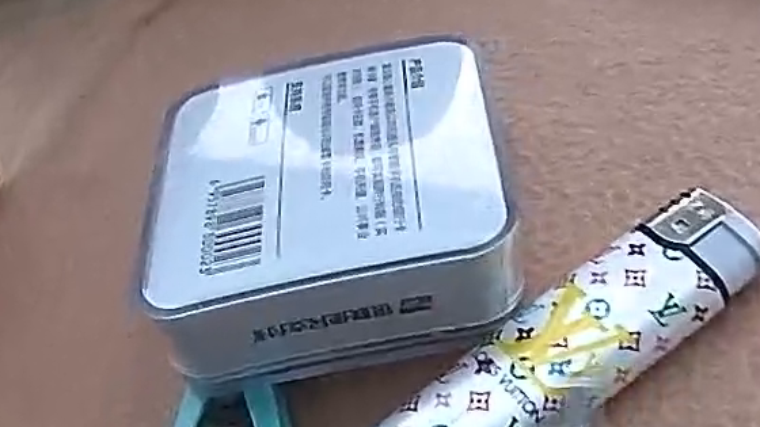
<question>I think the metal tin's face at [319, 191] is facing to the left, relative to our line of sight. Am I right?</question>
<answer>yes</answer>
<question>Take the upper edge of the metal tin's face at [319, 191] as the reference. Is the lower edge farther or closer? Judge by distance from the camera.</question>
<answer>closer</answer>
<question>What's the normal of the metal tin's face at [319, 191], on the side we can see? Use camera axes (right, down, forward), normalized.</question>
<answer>[-0.18, -0.69, -0.70]</answer>
